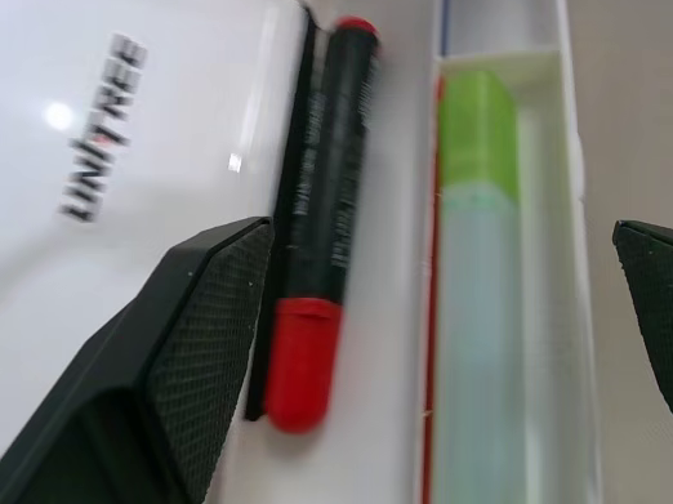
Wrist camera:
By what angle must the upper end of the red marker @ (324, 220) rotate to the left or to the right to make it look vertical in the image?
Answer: Turn it 9° to the left
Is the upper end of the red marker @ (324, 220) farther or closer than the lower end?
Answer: Farther
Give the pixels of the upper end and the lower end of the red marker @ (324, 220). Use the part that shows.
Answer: (356, 18) and (291, 432)
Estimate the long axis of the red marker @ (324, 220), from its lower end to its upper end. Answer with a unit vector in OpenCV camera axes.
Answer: (0.13, -0.97, 0.20)
